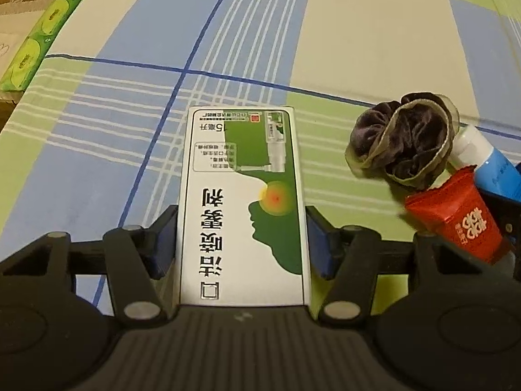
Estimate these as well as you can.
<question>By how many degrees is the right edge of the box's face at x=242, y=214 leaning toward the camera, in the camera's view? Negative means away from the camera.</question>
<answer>-1</answer>
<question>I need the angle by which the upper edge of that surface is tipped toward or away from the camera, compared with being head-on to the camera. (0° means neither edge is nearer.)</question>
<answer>22° away</answer>
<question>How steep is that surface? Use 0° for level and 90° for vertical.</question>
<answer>3°</answer>
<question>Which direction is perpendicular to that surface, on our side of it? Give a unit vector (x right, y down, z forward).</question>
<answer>(0.05, -0.42, -0.91)</answer>
